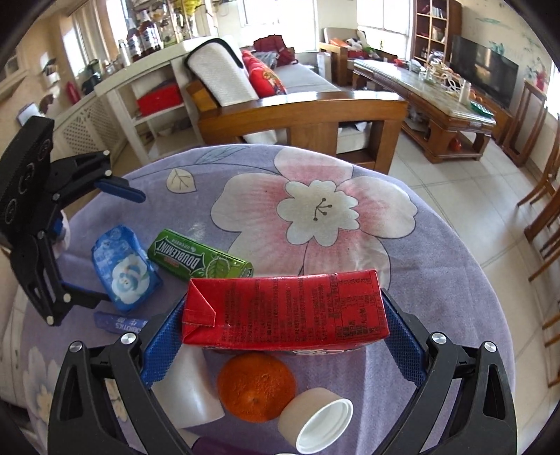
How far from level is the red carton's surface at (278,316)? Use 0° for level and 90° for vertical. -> 2 degrees
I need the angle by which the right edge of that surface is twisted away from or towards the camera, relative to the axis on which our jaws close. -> 6 degrees towards
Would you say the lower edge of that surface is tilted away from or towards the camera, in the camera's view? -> towards
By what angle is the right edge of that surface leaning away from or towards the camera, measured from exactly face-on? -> 7 degrees towards
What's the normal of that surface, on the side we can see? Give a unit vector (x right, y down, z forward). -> x=-0.11, y=-0.58, z=-0.81
